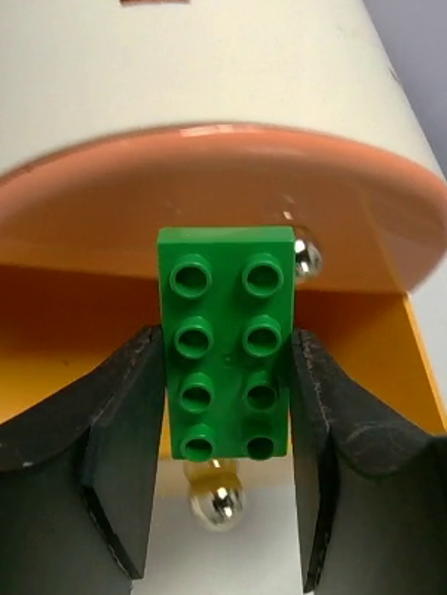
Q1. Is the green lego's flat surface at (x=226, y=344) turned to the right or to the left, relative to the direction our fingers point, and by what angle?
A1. 3° to the right

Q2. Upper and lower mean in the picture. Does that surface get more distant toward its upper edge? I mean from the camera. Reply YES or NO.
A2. NO

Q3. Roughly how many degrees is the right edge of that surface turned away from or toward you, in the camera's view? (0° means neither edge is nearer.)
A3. 0°

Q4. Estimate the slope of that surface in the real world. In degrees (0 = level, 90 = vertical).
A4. 59°

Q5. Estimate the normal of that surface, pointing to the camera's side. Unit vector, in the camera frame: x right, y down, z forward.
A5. [-0.01, 0.41, -0.91]

